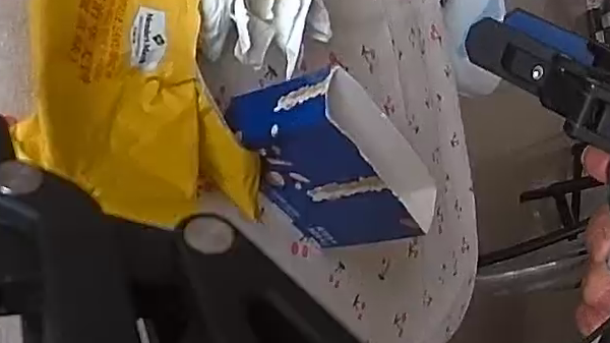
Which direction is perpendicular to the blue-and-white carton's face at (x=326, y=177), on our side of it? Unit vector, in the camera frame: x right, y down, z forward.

(-0.26, 0.85, -0.46)

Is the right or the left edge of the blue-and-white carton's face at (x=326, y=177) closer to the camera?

right

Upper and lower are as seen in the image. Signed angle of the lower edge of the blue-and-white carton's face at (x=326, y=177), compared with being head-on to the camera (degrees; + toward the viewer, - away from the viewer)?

-62

